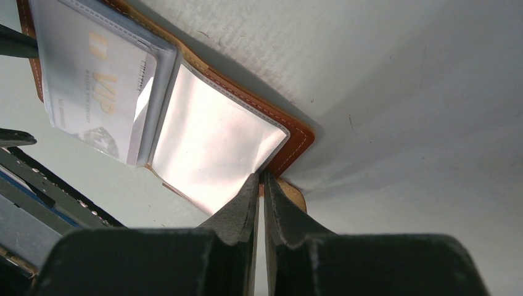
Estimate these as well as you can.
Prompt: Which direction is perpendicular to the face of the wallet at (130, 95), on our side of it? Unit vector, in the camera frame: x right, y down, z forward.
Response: [-0.22, 0.64, -0.74]

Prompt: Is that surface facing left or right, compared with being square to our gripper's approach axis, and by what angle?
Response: Left by 13°.

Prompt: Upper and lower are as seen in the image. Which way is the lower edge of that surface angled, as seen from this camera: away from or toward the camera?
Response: Away.

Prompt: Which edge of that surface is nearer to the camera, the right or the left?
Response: Right.

